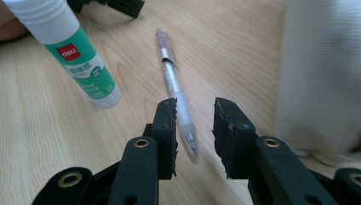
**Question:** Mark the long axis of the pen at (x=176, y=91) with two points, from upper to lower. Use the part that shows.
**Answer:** (x=157, y=28) and (x=194, y=151)

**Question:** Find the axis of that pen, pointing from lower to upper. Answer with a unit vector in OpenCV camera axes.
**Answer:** (-0.25, -0.83, 0.49)

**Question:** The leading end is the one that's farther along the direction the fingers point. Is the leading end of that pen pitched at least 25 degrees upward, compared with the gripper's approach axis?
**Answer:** Yep

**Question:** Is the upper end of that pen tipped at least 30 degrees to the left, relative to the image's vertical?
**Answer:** Nope

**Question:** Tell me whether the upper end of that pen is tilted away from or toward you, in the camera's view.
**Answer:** Away

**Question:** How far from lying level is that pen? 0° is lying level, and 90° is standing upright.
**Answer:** 4 degrees

